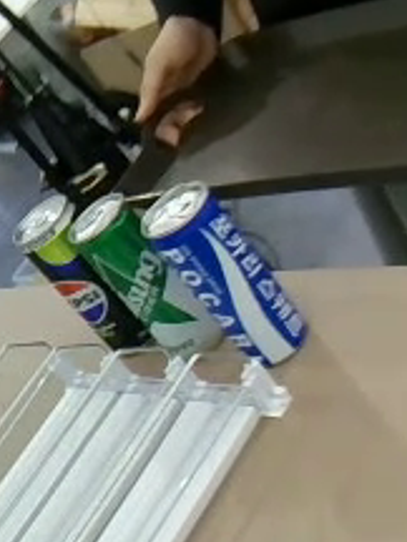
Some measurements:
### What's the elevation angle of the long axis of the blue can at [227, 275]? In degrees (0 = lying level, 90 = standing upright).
87°

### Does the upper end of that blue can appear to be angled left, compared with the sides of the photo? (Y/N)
Y

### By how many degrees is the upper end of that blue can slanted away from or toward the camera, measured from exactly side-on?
Toward by 29°

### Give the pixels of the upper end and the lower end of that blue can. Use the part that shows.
[161, 196] and [290, 355]

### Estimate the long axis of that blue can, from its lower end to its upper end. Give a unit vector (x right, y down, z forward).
(-0.57, -0.68, -0.46)

